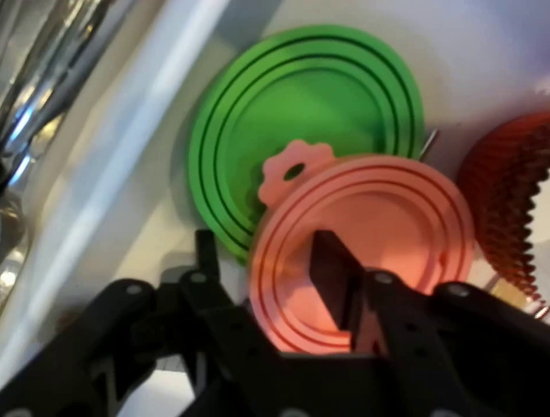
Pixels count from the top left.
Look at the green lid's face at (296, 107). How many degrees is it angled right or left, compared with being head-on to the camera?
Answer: right by 25°
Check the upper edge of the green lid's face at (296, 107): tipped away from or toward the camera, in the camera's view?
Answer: toward the camera
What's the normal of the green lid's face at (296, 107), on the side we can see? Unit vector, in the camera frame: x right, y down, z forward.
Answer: x=0.37, y=0.40, z=-0.84
